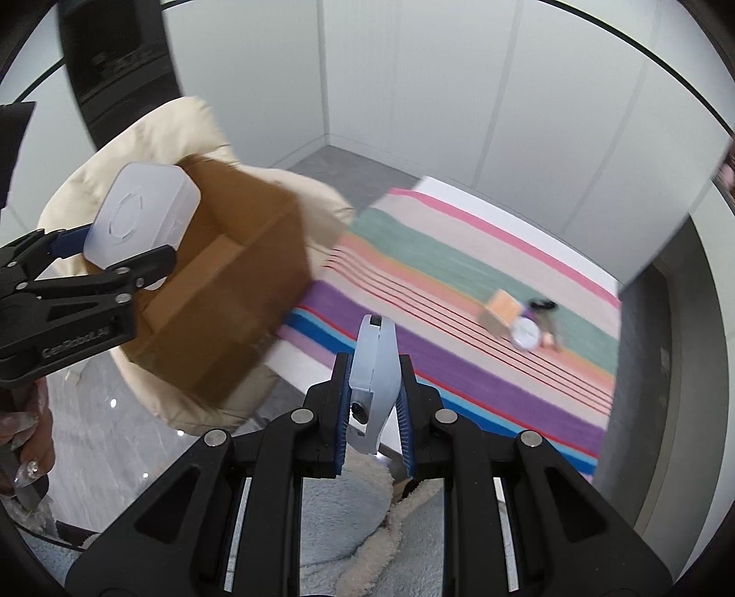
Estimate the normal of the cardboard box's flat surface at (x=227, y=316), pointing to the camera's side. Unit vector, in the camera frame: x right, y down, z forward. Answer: [0.83, 0.49, -0.25]
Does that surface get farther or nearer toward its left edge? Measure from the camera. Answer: Nearer
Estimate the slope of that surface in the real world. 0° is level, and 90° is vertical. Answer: 89 degrees
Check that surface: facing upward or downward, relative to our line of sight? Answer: Downward
